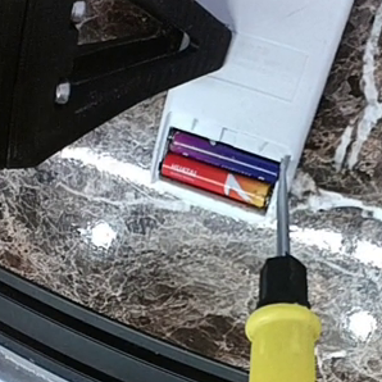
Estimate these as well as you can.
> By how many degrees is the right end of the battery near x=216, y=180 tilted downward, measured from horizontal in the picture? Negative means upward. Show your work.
Ends: right x=269, y=198; left x=162, y=163
Result: 18
